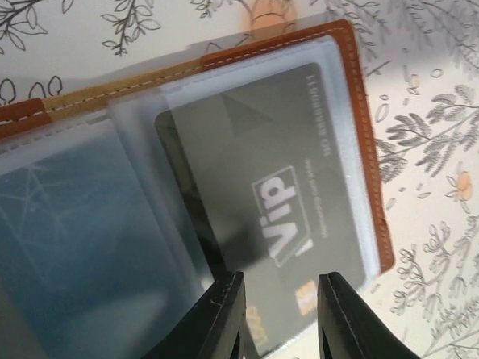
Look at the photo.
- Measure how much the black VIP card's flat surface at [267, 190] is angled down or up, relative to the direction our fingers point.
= Up by 15°
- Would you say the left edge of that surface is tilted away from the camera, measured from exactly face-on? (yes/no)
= No
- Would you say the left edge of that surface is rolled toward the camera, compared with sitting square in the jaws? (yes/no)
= Yes
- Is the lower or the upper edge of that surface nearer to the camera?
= Upper
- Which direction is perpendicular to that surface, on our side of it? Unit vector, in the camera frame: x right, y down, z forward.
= [0.43, 0.18, -0.88]
